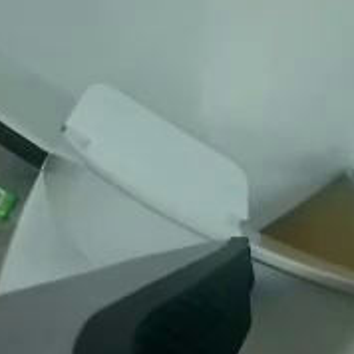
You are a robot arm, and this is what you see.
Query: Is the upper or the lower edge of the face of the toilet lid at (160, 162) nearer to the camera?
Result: Lower.
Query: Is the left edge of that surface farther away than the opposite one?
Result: No.
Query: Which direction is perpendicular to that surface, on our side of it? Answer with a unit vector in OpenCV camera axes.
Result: x=0.55, y=-0.43, z=-0.71
